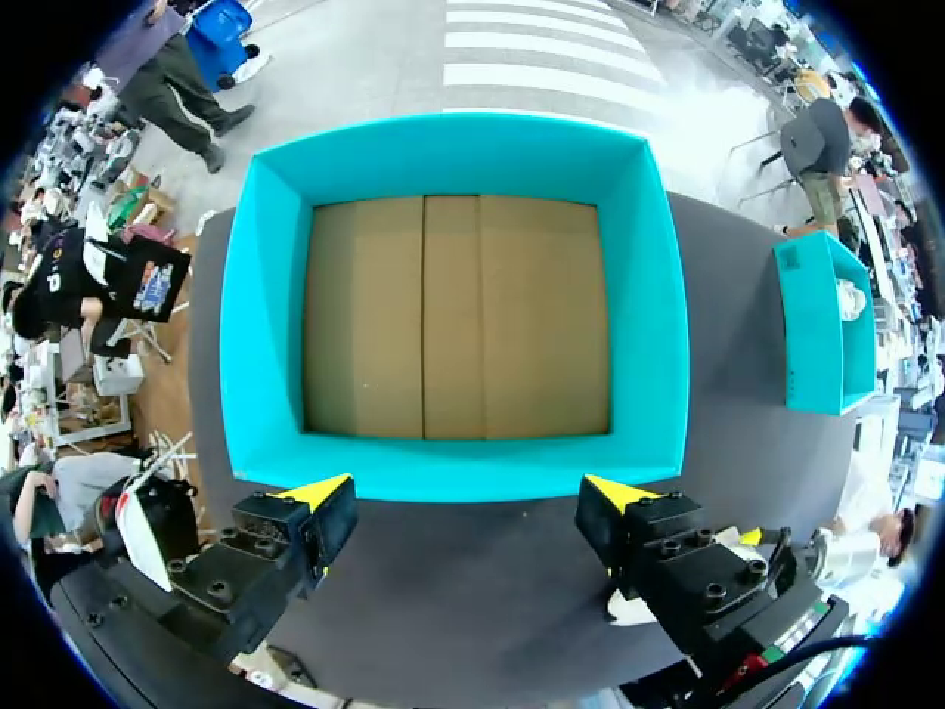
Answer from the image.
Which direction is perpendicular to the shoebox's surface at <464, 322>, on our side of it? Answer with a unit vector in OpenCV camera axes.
(0.02, -0.02, -1.00)

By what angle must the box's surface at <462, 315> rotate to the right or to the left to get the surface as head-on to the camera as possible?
0 degrees

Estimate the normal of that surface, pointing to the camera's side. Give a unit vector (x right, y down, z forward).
(0.03, -0.02, -1.00)

